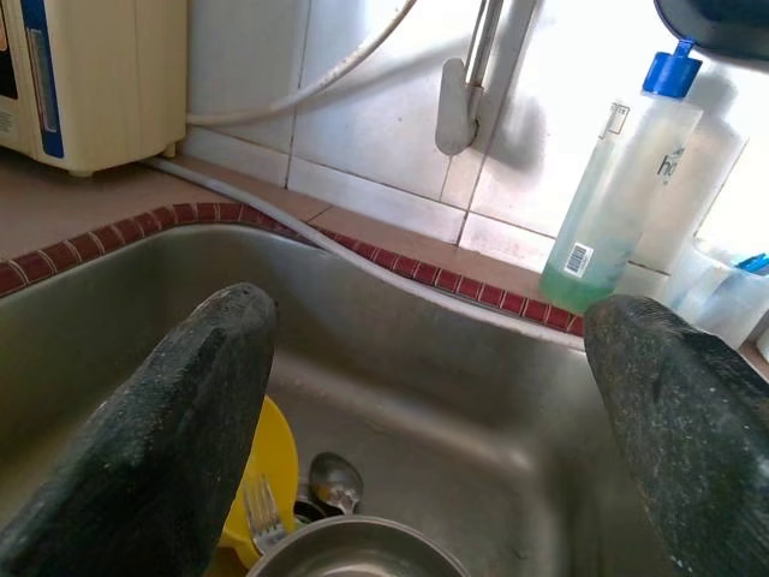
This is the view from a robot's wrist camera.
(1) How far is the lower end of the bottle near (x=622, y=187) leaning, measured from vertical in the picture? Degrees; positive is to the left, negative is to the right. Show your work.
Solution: Ends: lower (x=565, y=309); upper (x=691, y=41)
Result: 25
